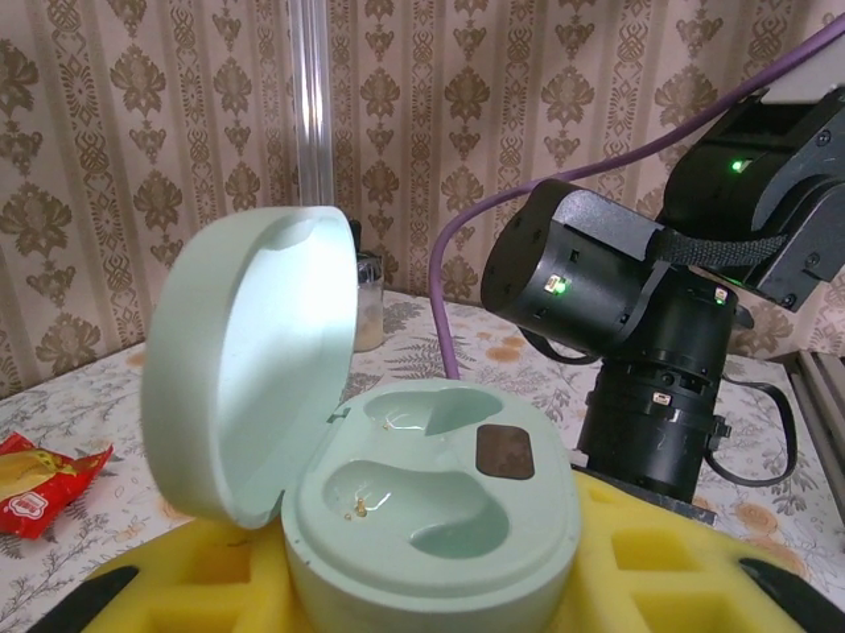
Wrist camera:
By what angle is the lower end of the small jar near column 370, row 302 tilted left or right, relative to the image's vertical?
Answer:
1 degree left
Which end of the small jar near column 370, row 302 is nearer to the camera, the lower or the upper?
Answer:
upper
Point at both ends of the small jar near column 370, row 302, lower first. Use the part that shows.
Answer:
column 369, row 351 and column 370, row 252
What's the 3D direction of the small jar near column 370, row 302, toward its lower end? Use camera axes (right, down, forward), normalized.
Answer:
(-0.05, 0.91, 0.41)
